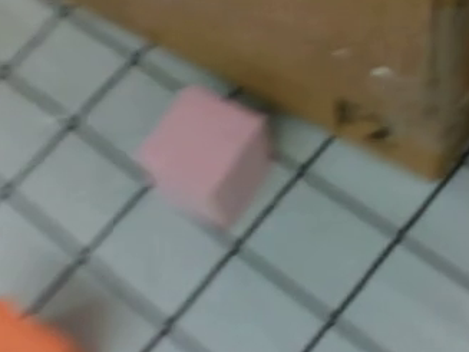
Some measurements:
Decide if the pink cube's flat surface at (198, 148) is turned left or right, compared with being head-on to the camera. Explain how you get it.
Normal (right, down, forward): (-0.18, -0.47, -0.87)
Result: Left.

